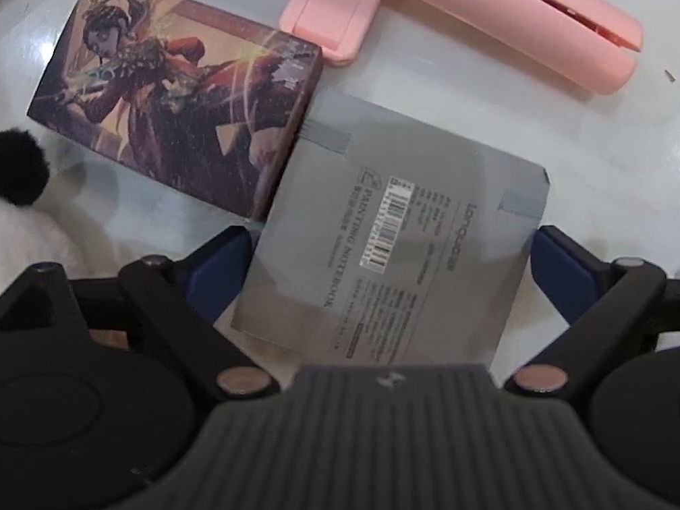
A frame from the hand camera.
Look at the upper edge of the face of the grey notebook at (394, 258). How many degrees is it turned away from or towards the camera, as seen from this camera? Towards by 5°
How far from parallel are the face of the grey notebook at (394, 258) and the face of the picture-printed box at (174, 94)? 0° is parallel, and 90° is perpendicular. 2°
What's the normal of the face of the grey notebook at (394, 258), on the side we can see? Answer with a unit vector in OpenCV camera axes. (0.00, 0.08, -1.00)
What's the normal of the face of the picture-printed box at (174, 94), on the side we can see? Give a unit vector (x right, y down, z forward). (0.02, 0.05, -1.00)
